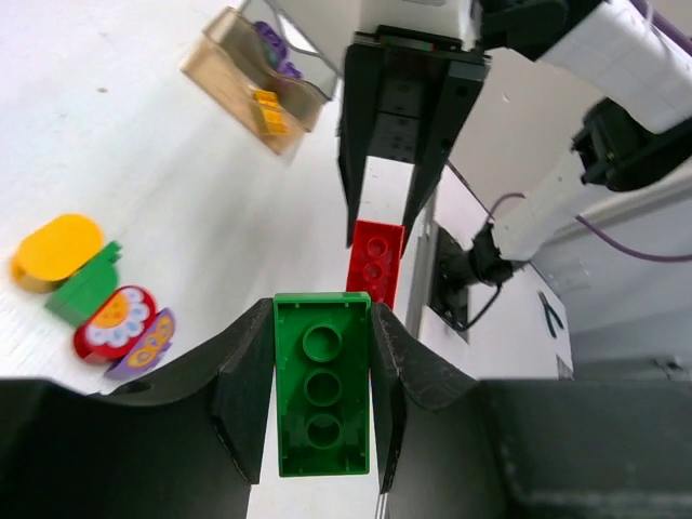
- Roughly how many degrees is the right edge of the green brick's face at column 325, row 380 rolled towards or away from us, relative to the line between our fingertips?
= 4° away from us
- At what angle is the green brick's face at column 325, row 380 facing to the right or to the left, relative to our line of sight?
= 2° to the right
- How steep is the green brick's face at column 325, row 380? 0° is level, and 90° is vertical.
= 49°
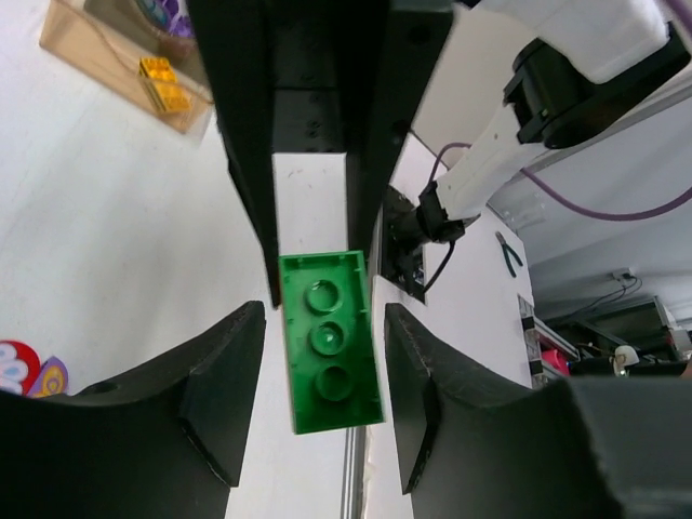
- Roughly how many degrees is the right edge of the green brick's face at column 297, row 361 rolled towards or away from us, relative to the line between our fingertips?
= 7° away from us
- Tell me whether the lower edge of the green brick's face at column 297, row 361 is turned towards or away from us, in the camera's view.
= towards us
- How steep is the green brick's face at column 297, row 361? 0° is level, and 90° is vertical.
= 37°
